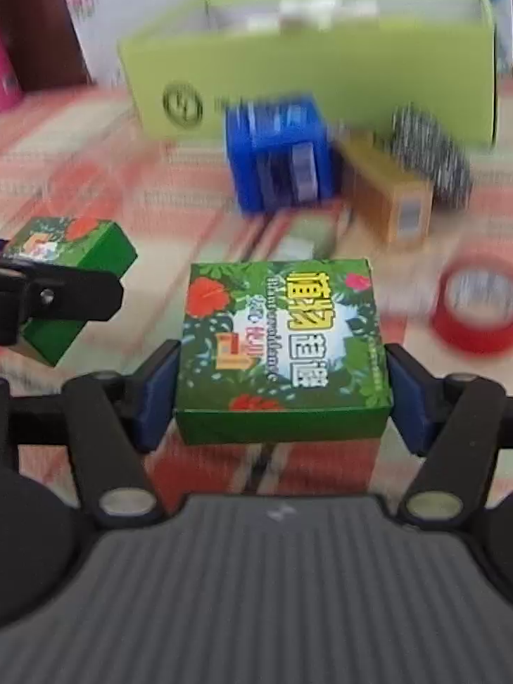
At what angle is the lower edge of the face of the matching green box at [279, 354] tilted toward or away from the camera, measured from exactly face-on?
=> Toward by 35 deg.
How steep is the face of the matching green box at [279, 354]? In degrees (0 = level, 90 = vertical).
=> 6 deg.
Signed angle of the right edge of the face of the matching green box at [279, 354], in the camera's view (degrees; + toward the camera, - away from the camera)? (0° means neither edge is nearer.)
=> 5
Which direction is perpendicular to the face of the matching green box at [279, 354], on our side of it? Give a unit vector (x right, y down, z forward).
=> (-0.10, -0.59, -0.80)
